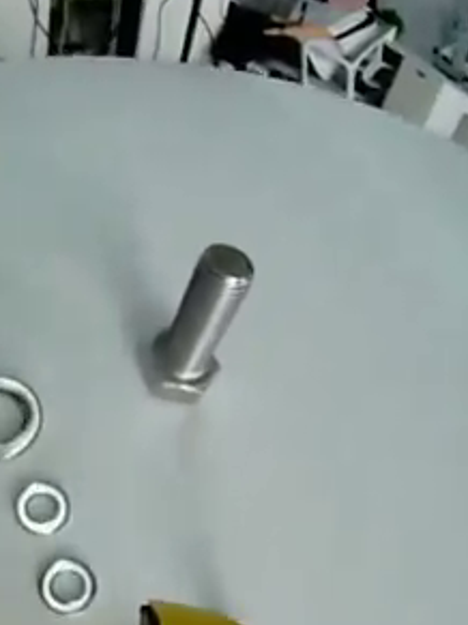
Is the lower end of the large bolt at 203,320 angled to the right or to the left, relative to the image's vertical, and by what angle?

Left by 24 degrees

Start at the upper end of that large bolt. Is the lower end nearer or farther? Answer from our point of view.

Farther

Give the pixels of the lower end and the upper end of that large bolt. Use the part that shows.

169,393 and 234,246

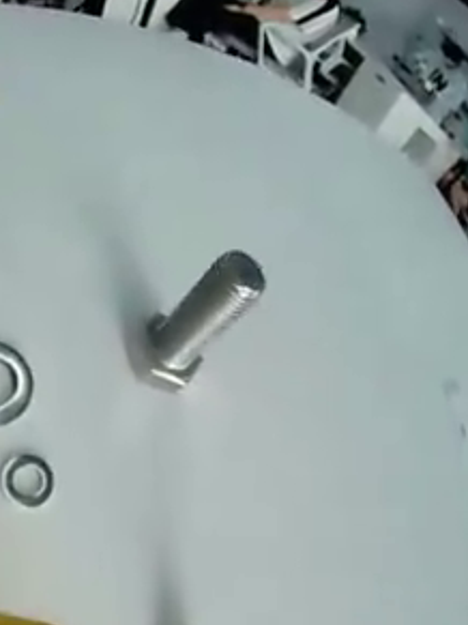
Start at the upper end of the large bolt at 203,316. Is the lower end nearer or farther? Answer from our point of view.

Farther

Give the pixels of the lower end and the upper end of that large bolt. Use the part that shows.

150,372 and 252,258

